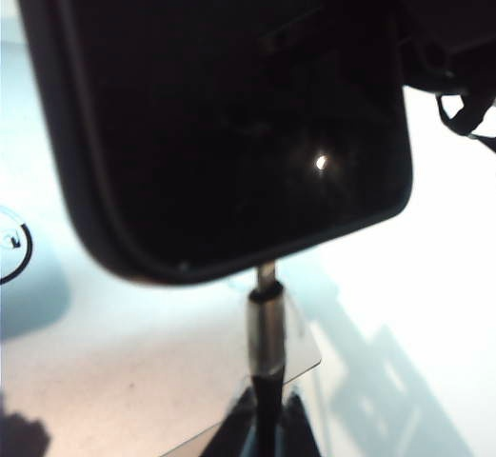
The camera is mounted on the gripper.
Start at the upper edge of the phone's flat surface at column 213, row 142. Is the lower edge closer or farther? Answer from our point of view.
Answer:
Closer
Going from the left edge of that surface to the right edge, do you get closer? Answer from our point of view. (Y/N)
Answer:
N
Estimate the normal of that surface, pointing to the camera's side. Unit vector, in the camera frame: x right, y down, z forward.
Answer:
x=0.65, y=-0.11, z=-0.75
